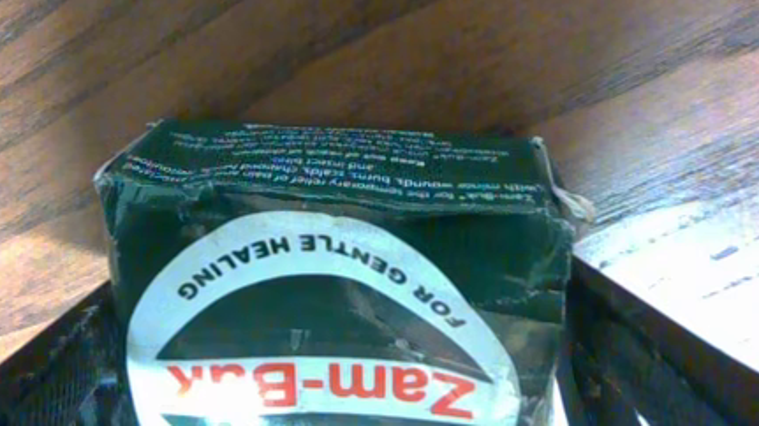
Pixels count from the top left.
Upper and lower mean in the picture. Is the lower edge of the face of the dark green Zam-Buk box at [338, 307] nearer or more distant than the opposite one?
more distant
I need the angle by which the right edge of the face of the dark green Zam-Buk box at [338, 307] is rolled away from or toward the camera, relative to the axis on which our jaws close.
toward by 5 degrees
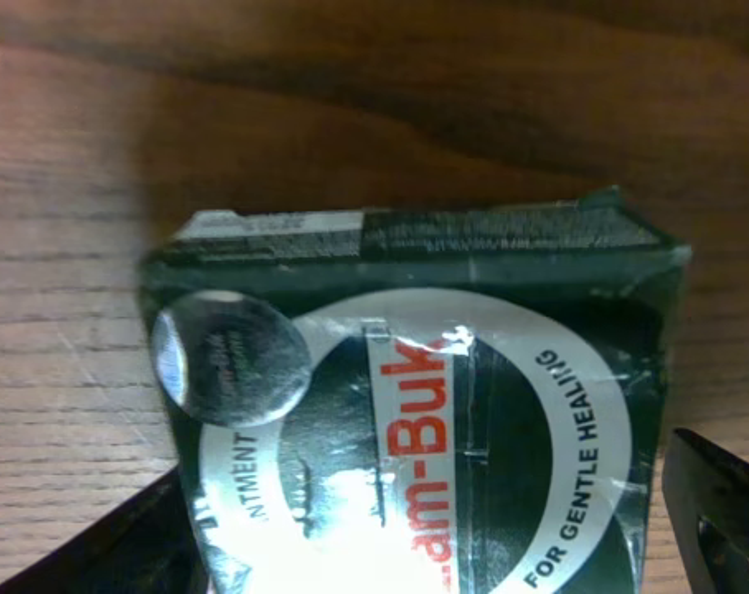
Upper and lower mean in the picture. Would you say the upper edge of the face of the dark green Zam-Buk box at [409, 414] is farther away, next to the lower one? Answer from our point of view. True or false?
false
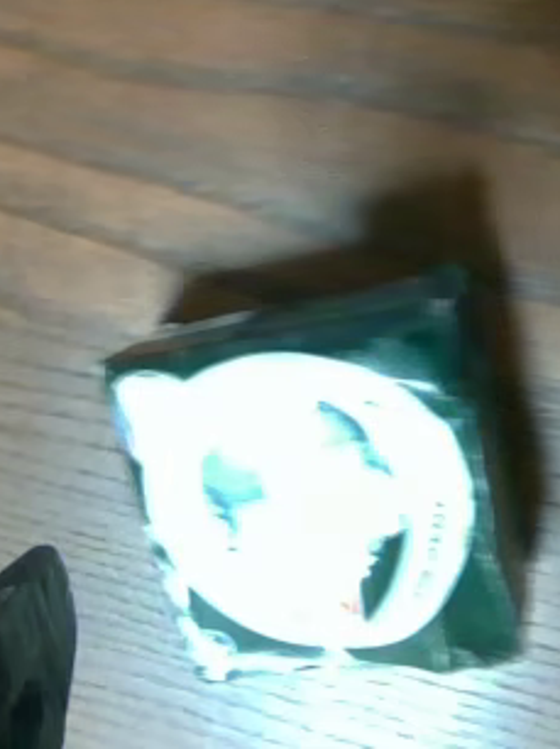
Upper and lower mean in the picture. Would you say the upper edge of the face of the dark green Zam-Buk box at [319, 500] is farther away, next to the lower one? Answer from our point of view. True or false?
false
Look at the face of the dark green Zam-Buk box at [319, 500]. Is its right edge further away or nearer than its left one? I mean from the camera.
nearer
